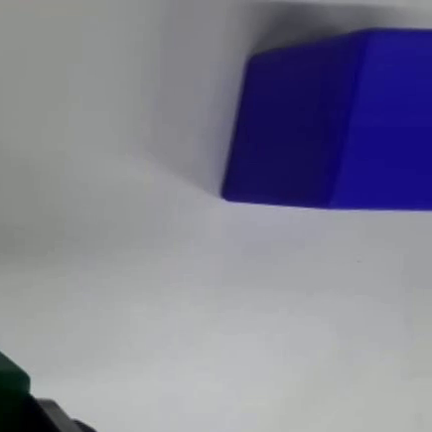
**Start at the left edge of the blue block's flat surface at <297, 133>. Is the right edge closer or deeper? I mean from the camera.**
closer

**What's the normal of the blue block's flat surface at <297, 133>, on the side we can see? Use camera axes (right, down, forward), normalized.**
[-0.85, -0.07, -0.53]

